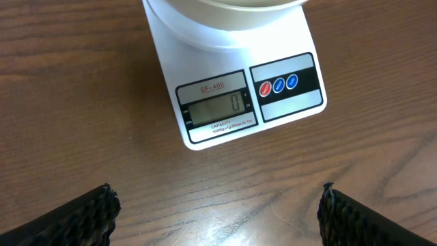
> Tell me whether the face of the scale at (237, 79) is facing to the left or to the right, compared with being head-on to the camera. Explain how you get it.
Normal (right, down, forward): (0.14, 0.02, -0.99)
Result: to the right
